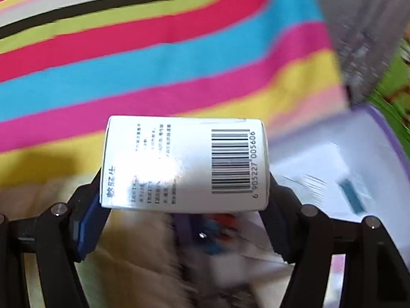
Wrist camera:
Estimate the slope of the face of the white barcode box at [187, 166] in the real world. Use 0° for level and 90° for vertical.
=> 12 degrees
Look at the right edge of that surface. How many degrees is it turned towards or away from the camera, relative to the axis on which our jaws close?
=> towards the camera by 1 degree
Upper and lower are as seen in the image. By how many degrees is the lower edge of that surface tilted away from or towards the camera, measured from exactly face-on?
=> towards the camera by 7 degrees
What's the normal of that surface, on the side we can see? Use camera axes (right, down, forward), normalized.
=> x=0.07, y=-0.17, z=-0.98
